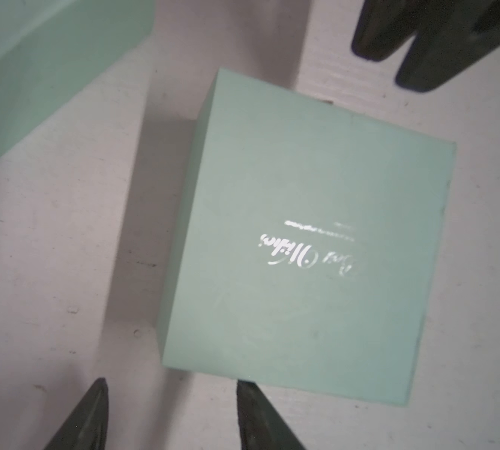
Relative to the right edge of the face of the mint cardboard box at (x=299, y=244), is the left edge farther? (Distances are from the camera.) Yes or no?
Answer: No
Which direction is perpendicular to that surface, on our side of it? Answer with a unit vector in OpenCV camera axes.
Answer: (0.44, -0.04, -0.90)
